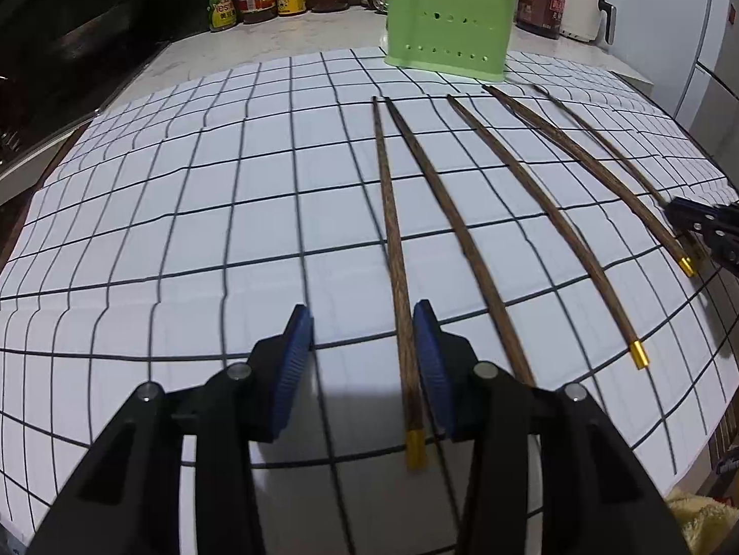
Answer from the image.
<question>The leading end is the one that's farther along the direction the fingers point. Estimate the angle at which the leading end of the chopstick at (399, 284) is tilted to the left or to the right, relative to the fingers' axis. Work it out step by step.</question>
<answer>Ends: upper (373, 97); lower (417, 469)
Axis, lower to upper (right, down, forward): (-0.05, -0.85, 0.53)
Fingers: (-0.04, -0.39, 0.92)
Result: 2° left</answer>
